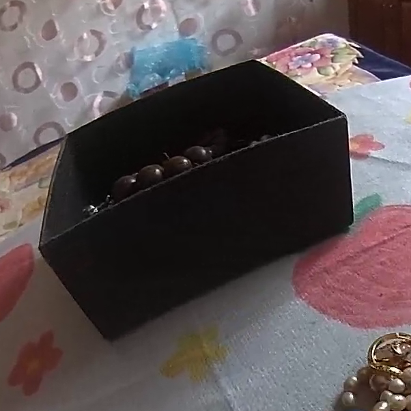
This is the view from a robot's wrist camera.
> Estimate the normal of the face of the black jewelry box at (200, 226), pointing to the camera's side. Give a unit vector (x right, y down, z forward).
x=0.23, y=0.47, z=-0.85
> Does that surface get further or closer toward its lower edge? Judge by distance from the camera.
Further.
